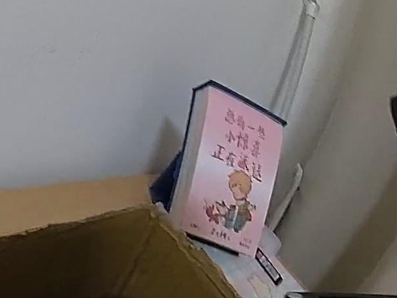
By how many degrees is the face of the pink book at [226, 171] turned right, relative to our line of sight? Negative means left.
31
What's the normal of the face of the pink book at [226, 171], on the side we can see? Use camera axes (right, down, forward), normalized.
(0.45, -0.01, -0.89)
